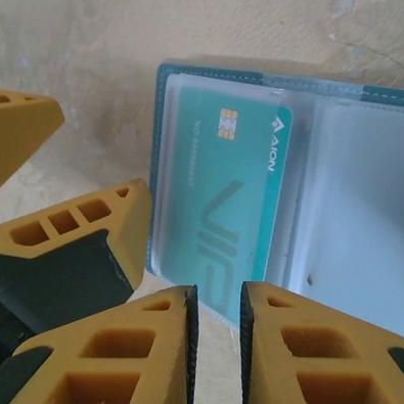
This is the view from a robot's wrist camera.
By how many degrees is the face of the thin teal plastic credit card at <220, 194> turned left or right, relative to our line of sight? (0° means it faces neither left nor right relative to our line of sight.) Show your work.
Normal (right, down, forward): [-0.71, 0.18, -0.68]
Result: Left by 43°.
